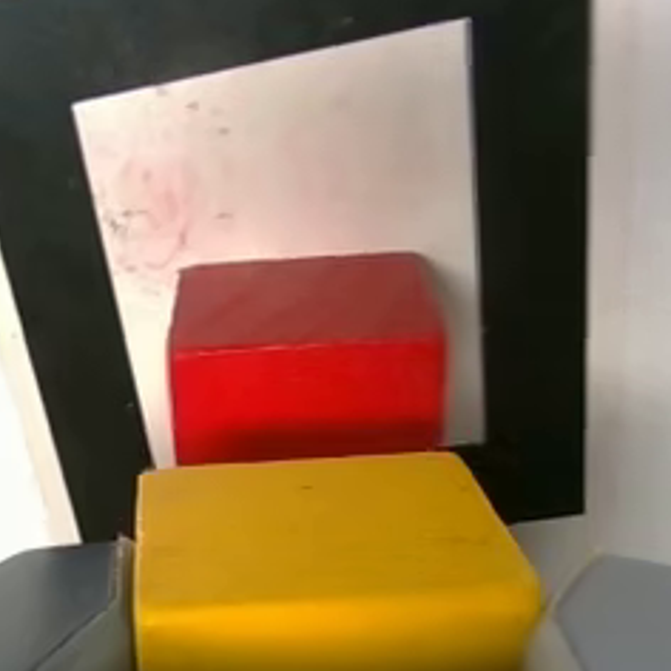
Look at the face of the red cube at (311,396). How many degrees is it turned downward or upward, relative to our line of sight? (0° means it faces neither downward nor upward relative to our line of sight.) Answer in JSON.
{"direction": "down", "degrees": 21}
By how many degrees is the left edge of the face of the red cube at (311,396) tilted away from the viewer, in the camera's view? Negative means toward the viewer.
-3
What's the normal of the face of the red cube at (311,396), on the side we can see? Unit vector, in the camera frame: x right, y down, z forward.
x=0.06, y=0.31, z=-0.95
